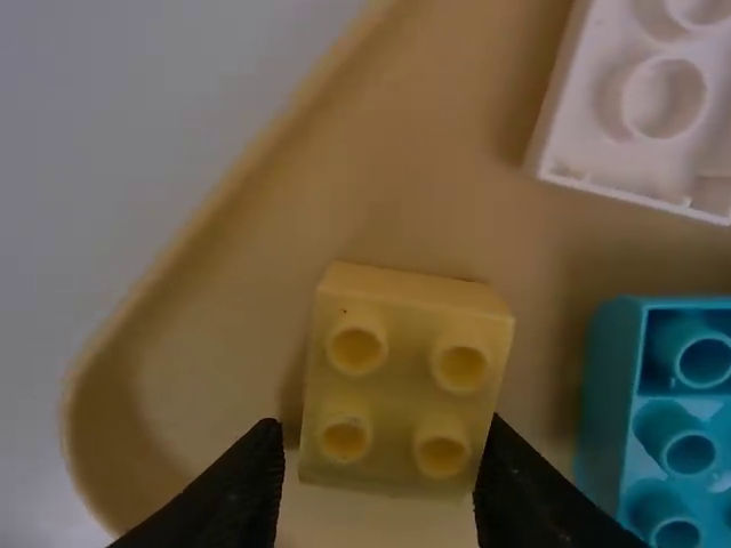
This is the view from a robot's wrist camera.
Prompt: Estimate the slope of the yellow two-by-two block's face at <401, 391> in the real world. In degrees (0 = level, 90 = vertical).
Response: 3 degrees

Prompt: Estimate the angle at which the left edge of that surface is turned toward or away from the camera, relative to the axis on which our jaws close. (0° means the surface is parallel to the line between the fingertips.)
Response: 4 degrees away

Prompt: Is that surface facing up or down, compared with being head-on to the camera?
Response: down

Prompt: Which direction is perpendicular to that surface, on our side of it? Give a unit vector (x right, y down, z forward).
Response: (-0.10, 0.20, -0.97)

